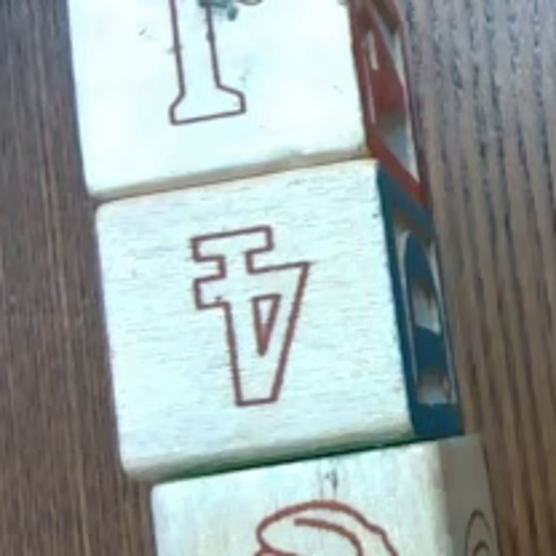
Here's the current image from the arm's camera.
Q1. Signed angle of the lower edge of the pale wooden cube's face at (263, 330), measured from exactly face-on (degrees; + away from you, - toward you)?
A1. -6

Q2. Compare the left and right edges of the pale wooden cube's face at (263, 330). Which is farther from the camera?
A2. the left edge

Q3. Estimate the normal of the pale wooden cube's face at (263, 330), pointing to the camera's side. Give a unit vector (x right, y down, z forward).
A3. [-0.36, -0.15, -0.92]

